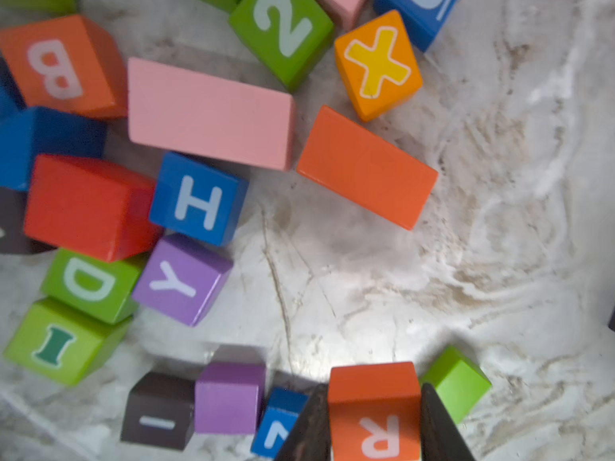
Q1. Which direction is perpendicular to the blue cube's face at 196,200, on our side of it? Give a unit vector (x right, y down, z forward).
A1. [-0.09, 0.20, -0.98]

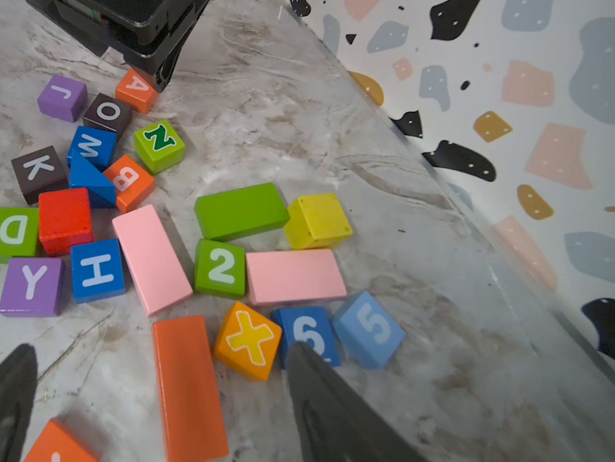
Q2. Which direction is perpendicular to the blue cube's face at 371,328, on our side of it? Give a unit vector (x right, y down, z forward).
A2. [0.45, -0.40, -0.80]

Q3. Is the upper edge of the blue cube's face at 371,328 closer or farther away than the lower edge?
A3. farther away

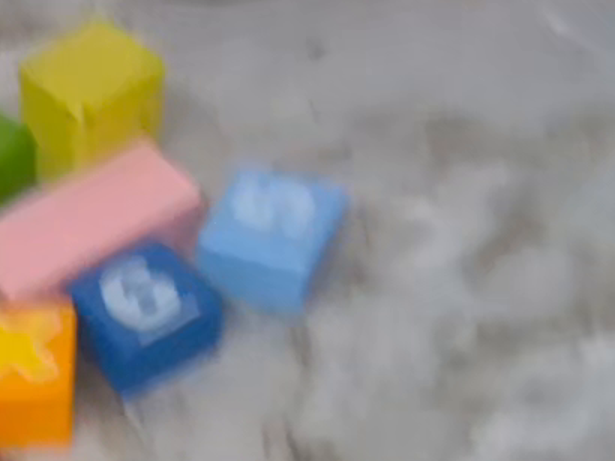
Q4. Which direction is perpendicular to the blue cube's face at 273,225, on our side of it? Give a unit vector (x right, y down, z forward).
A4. [0.10, -0.76, -0.64]

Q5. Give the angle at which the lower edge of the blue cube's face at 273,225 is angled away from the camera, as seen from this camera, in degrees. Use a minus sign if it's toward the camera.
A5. -50

